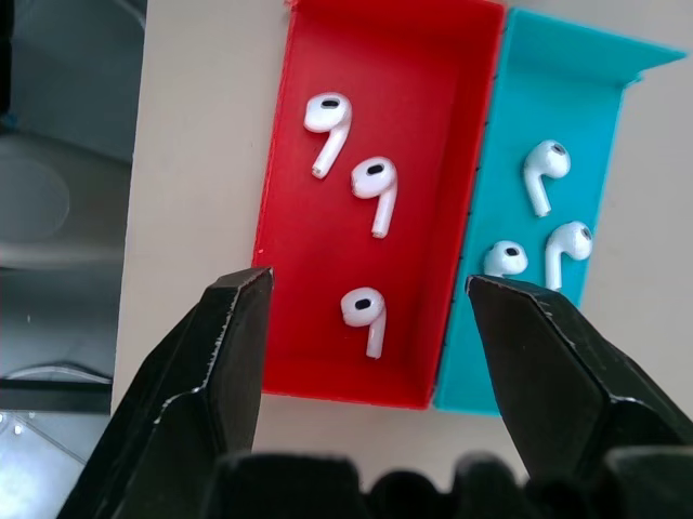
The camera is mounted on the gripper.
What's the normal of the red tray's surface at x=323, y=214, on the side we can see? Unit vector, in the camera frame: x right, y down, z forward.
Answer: [0.14, 0.09, -0.99]
